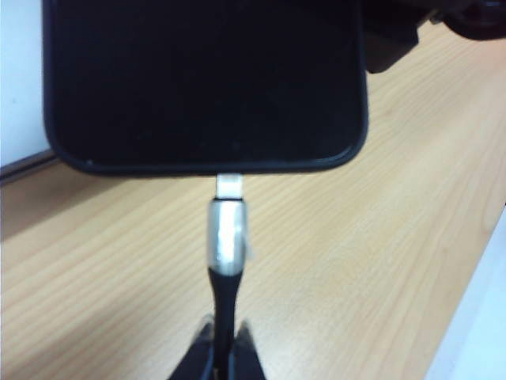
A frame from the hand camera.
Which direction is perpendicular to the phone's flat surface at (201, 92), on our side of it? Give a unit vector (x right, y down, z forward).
(0.13, -0.06, -0.99)
